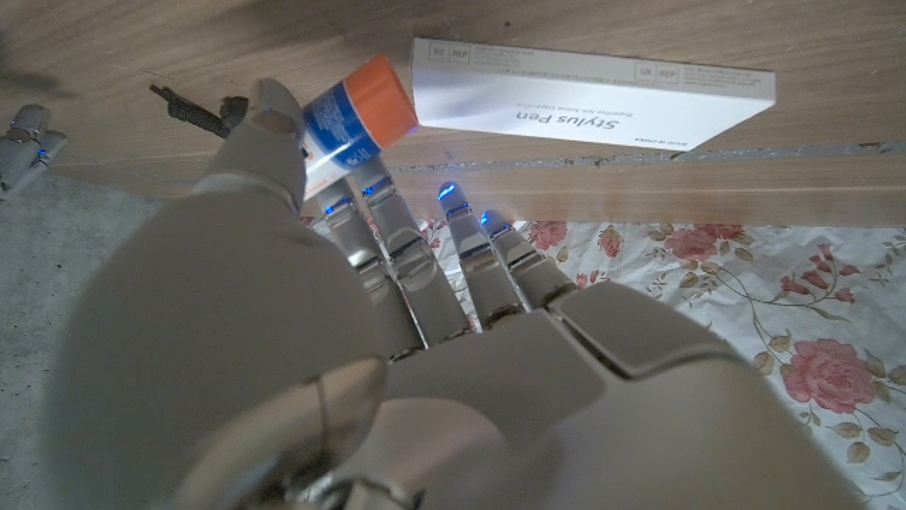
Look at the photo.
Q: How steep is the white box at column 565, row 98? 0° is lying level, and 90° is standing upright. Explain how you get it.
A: Ends: right column 767, row 118; left column 412, row 83
Axis, left to right (right, down, forward): x=1.00, y=0.09, z=0.02
Up: x=-0.09, y=0.99, z=-0.09
Result: 0 degrees
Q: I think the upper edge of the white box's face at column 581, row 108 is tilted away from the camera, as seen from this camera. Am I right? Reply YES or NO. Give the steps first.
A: Normal (right, down, forward): x=-0.09, y=0.99, z=-0.13
Result: NO
